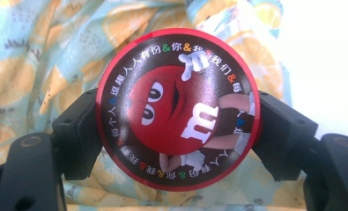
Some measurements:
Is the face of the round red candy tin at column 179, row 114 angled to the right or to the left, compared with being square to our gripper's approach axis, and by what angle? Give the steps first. Normal (right, down, forward): x=-0.03, y=0.17, z=-0.99
Fingers: x=-0.06, y=-0.30, z=0.95
Result: 6 degrees left.
